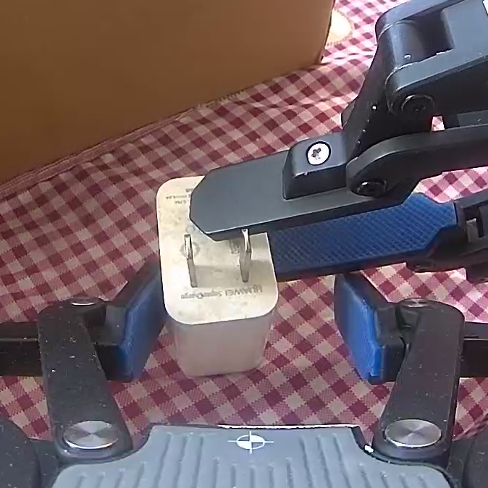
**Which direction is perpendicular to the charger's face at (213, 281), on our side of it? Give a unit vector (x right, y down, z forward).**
(-0.03, -0.41, -0.91)

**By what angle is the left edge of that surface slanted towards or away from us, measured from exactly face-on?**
Away by 5 degrees

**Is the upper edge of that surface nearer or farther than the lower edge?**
Farther

